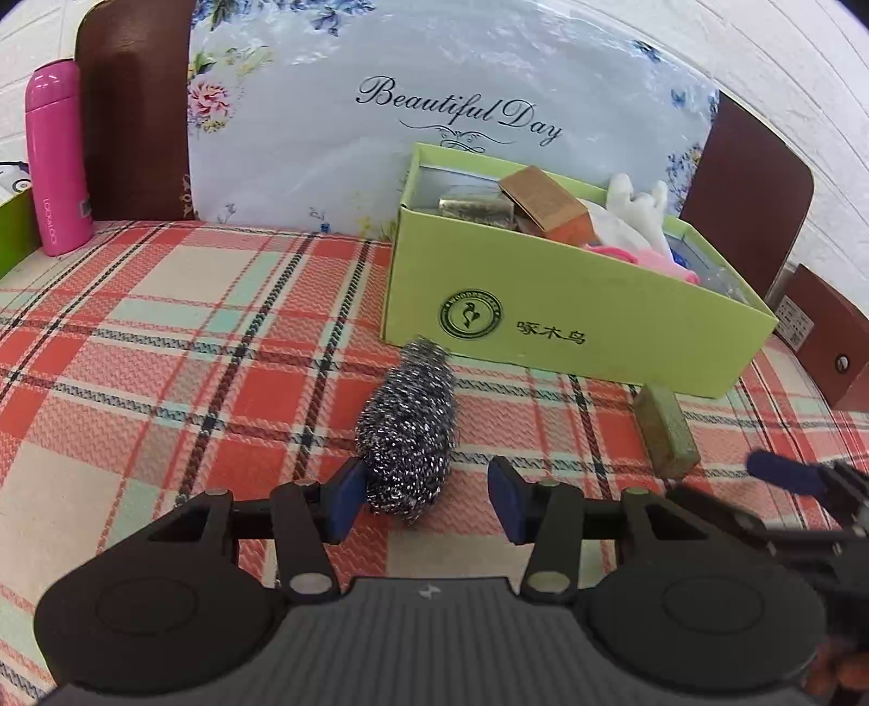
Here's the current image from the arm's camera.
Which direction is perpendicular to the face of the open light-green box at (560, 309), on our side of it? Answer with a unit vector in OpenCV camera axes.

x=-0.02, y=0.68, z=-0.73

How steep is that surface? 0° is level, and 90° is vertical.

88°.

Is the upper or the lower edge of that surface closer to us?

Upper.

